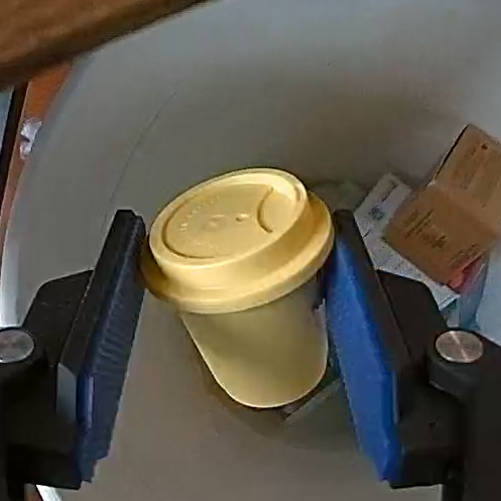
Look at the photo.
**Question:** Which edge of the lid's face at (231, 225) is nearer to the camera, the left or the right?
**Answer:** The right edge.

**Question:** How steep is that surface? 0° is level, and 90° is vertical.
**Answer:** 44°.

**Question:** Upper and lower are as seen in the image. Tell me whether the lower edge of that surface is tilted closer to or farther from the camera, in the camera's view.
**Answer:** Closer to the camera.

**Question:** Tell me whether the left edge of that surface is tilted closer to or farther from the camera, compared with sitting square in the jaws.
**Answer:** Farther from the camera.

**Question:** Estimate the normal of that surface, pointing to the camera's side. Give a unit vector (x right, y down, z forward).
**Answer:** x=-0.24, y=-0.72, z=-0.65

